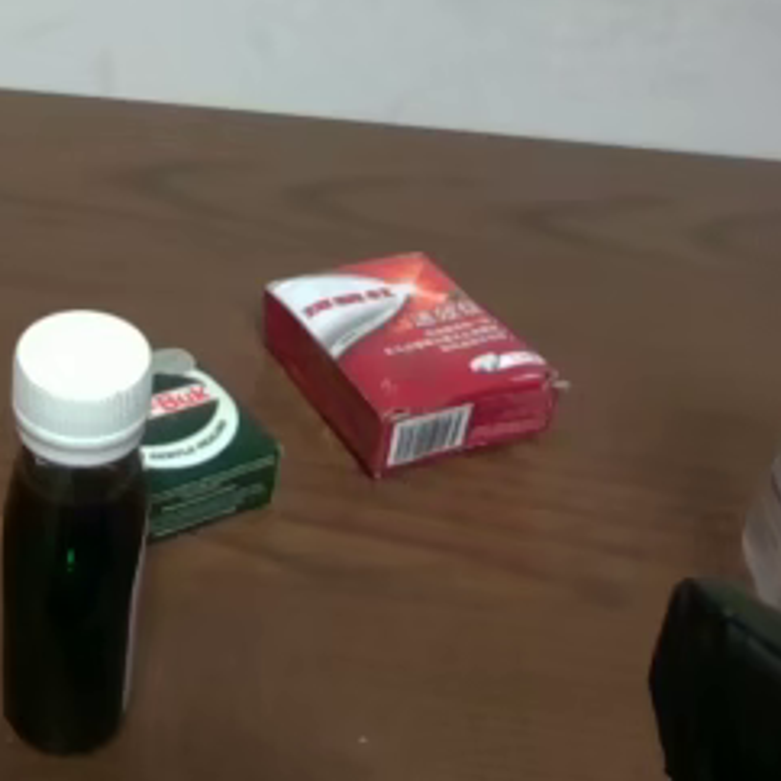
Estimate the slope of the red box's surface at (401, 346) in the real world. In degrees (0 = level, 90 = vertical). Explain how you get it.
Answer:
Normal (right, down, forward): x=0.11, y=-0.74, z=-0.67
Up: x=0.20, y=-0.78, z=-0.59
Result: 7 degrees.
